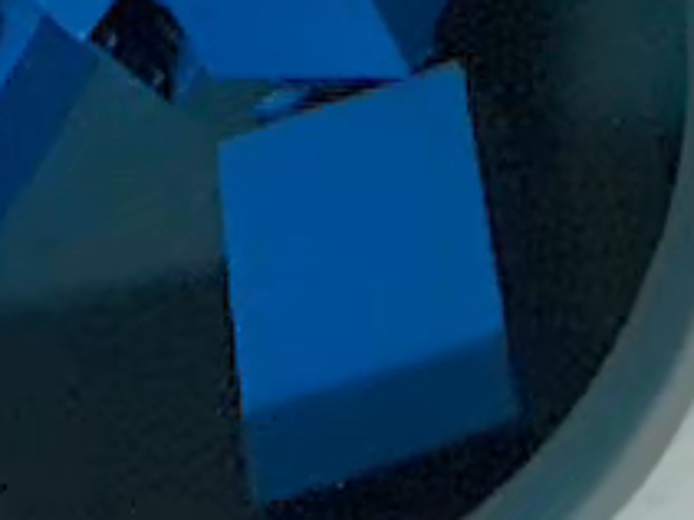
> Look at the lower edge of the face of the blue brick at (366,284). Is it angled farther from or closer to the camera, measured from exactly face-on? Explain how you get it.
Normal (right, down, forward): [-0.30, -0.23, -0.92]
Result: Closer.
